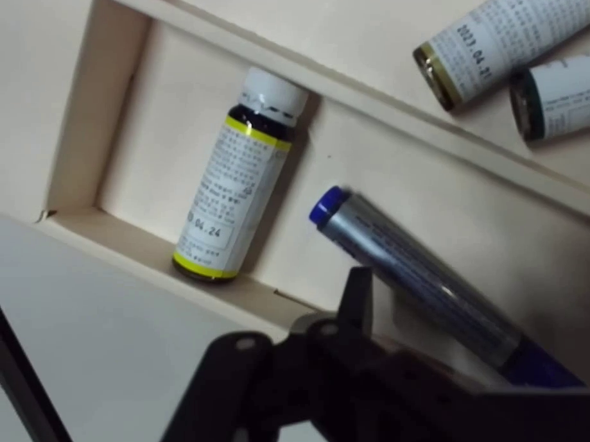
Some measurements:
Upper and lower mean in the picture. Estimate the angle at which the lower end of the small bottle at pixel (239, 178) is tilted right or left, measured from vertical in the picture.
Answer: Left by 22°.
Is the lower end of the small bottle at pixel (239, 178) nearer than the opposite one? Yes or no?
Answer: No.
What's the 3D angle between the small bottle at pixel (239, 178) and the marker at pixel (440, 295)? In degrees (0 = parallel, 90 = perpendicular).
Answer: 75°.
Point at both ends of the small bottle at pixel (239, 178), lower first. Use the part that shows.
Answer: (198, 279) and (279, 77)
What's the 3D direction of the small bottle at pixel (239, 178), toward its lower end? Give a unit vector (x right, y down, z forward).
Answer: x=-0.37, y=0.90, z=0.21
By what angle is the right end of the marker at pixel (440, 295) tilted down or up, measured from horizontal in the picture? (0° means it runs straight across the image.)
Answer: Down by 39°.
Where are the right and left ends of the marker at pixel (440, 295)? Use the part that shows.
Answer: (571, 402) and (321, 198)
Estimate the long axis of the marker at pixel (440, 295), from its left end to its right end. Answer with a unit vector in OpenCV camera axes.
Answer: x=0.76, y=0.63, z=-0.17
